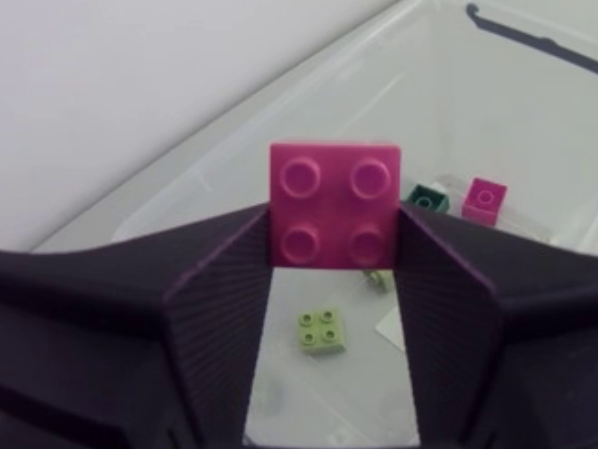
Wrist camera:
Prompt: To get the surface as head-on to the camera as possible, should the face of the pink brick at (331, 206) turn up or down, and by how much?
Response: Turn it 14° up.

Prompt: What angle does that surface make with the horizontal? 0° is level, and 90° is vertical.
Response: 47°.

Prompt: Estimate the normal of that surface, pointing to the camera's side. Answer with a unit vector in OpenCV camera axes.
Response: x=-0.07, y=0.28, z=-0.96

